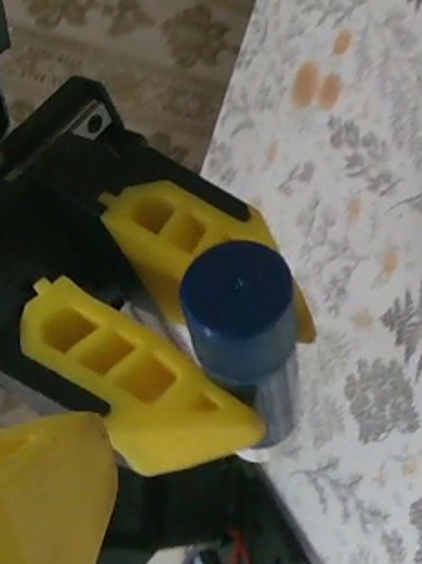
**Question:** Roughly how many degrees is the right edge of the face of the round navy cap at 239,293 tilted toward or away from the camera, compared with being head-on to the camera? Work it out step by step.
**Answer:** Normal (right, down, forward): x=-0.14, y=-0.43, z=-0.89
Result: toward by 7 deg

